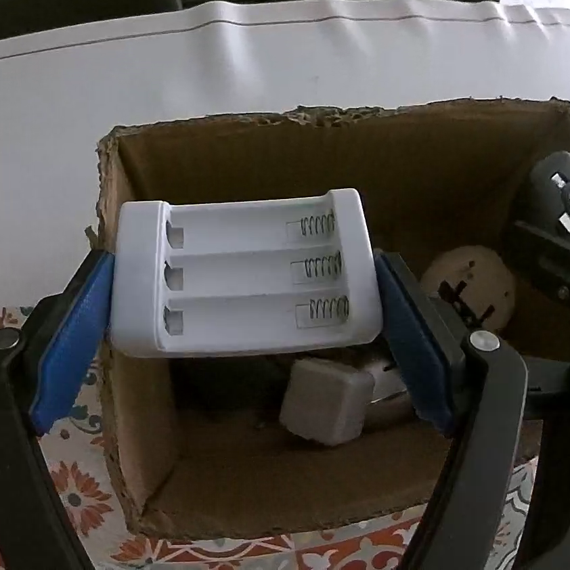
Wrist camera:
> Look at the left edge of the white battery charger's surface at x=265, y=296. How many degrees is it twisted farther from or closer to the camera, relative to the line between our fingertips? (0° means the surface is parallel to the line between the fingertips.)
farther by 8°
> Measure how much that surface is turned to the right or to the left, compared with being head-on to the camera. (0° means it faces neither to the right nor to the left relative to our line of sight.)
left by 4°
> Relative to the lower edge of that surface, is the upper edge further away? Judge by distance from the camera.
yep
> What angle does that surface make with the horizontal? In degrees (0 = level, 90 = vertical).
10°
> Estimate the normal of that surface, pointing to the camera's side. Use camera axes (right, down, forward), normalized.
(-0.03, -0.32, -0.95)
